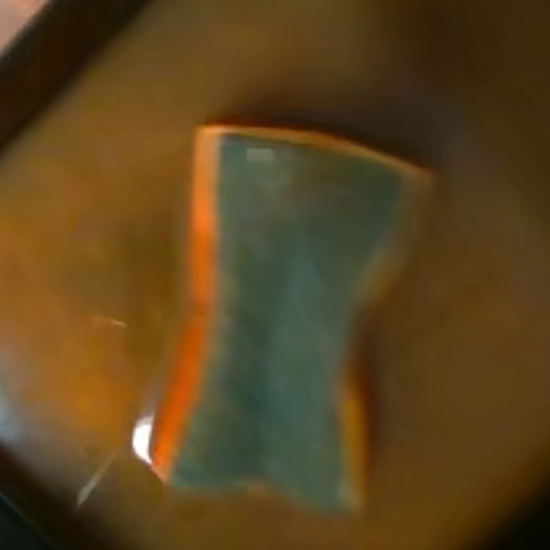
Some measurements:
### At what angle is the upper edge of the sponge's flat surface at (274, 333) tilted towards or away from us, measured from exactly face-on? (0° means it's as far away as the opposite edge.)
Towards by 16 degrees.

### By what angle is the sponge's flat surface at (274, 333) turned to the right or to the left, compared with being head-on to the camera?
Right by 4 degrees.

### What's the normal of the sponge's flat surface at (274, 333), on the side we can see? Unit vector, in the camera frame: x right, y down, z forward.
[0.07, 0.22, -0.97]

